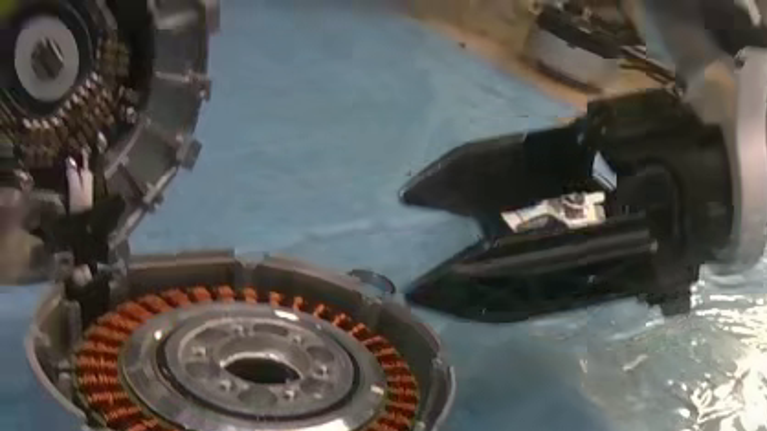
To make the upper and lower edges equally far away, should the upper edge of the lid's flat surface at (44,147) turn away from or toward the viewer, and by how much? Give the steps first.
Normal (right, down, forward): x=0.81, y=0.30, z=-0.50
Result: Turn it 17 degrees away from the viewer.
